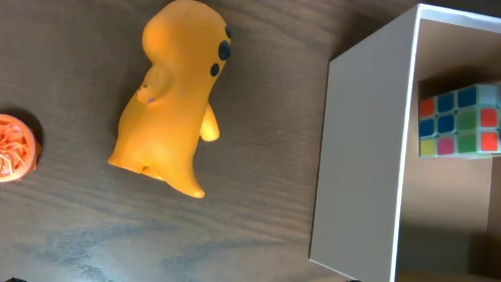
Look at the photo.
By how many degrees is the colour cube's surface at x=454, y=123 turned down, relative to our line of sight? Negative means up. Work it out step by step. Normal (right, down, forward): (-0.97, -0.02, -0.26)
Result: -5
